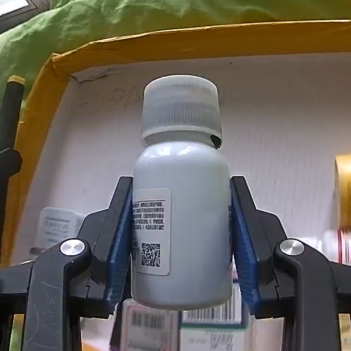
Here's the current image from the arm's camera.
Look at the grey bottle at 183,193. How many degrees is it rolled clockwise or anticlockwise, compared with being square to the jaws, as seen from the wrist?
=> 0 degrees
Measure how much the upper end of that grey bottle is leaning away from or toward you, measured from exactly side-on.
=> Away from me by 12 degrees
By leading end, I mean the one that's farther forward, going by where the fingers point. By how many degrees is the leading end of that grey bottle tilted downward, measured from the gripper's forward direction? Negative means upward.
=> -50
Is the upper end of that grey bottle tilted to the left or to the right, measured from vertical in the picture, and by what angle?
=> 0 degrees
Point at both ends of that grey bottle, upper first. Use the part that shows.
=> 182,75 and 183,310
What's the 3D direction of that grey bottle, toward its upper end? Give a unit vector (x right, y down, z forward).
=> x=0.00, y=-0.97, z=0.23
